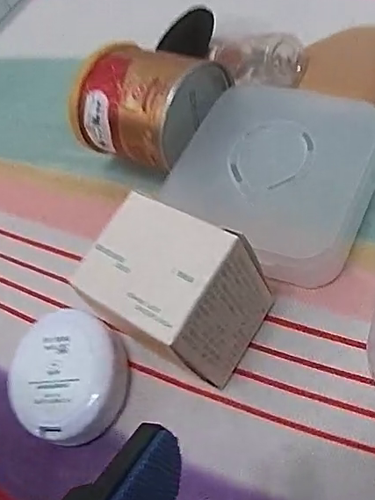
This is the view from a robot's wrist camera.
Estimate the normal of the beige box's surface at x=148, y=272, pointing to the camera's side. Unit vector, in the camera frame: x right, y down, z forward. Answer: x=-0.37, y=-0.46, z=-0.80
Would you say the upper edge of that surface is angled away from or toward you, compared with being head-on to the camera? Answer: Away.
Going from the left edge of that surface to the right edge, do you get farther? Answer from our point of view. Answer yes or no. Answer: No.
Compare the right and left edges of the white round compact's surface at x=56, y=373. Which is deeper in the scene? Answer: Left.
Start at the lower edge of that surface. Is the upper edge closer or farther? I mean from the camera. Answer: Farther.
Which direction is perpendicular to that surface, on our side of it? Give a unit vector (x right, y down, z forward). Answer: x=-0.35, y=-0.47, z=-0.81
